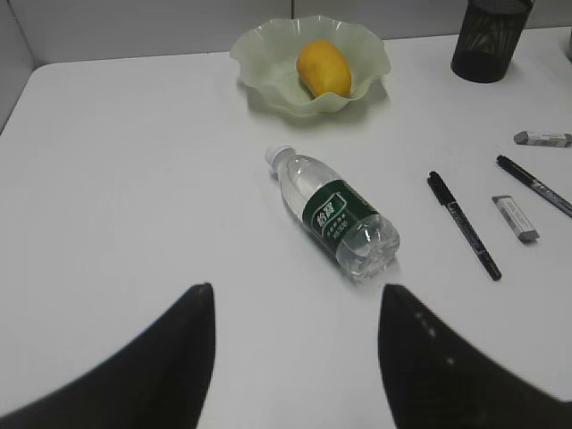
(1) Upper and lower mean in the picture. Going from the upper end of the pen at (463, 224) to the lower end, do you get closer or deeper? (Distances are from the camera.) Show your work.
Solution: Ends: lower (498, 279); upper (430, 172)
Axis, upper to lower (right, down, forward): (0.22, 0.75, -0.63)
Result: closer
